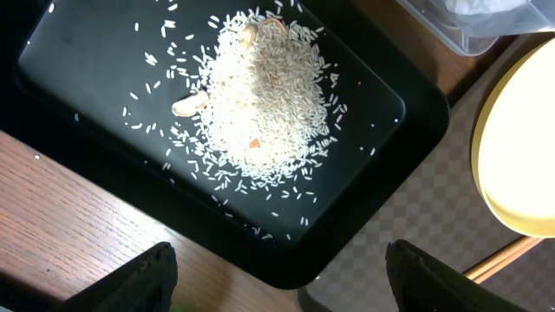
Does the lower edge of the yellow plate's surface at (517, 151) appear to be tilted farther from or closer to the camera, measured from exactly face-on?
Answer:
Farther from the camera.
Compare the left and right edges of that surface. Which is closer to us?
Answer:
The left edge.
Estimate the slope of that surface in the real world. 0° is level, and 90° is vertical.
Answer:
2 degrees.
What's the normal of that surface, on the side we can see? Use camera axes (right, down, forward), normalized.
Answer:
x=0.12, y=0.28, z=-0.95
